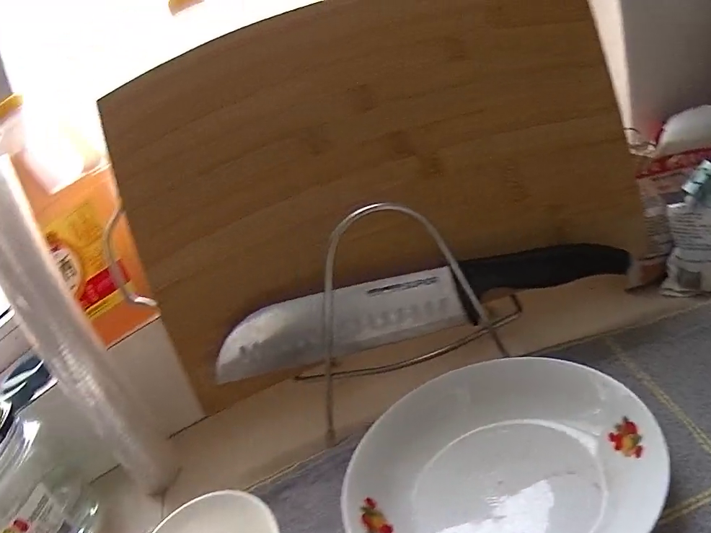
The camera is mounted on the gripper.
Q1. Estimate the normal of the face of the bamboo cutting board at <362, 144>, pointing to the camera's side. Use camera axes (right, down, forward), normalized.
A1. [0.04, 0.06, -1.00]

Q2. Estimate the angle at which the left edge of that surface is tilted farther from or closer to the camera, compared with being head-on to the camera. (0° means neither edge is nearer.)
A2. 3° closer

